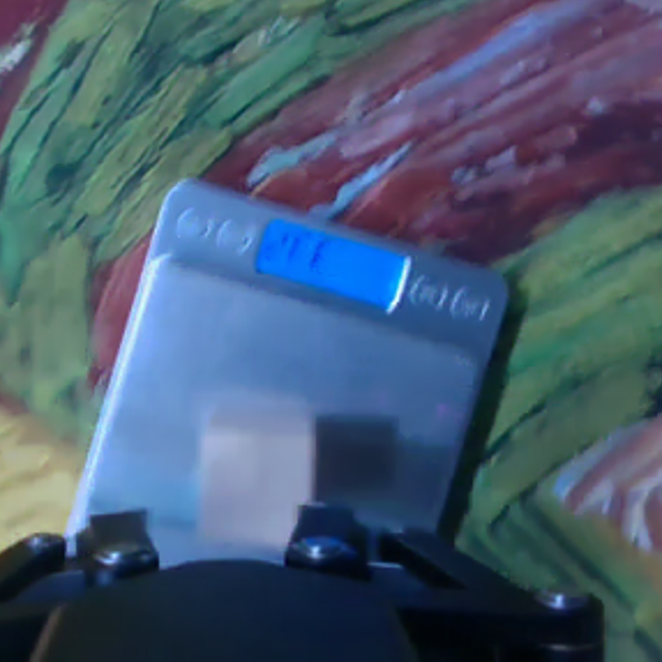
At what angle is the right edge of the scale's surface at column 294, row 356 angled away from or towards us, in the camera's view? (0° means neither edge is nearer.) 1° away.
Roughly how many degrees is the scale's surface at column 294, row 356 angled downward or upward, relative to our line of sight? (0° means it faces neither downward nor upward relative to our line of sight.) 7° down.
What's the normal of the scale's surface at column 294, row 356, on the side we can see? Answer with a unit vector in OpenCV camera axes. [0.05, 0.09, -0.99]
